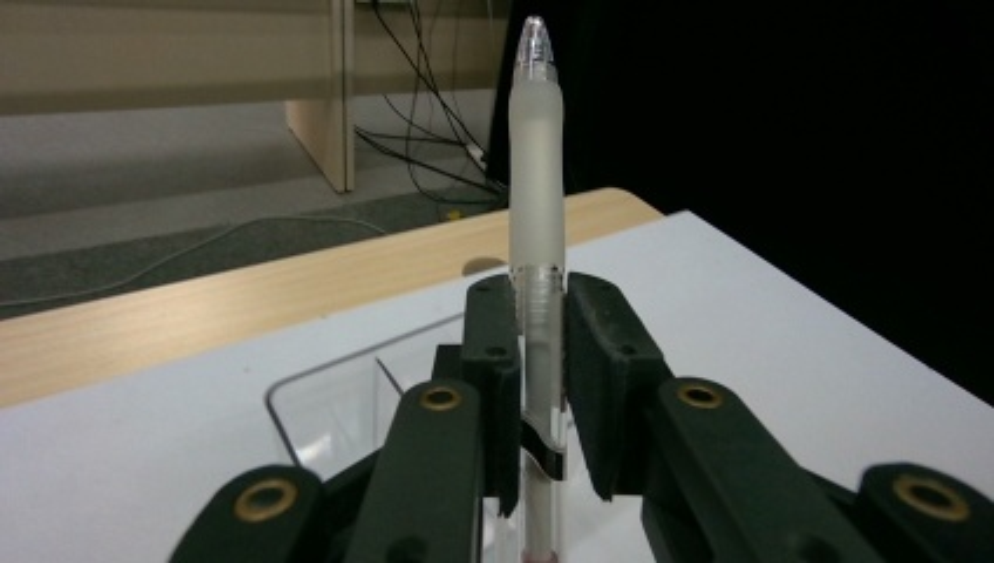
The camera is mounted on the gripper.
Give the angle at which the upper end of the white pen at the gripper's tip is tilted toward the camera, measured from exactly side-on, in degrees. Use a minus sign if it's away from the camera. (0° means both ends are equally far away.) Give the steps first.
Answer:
Ends: upper 533,17; lower 544,561
Axis, lower to upper (right, down, forward): (-0.01, -1.00, 0.08)
Result: -5
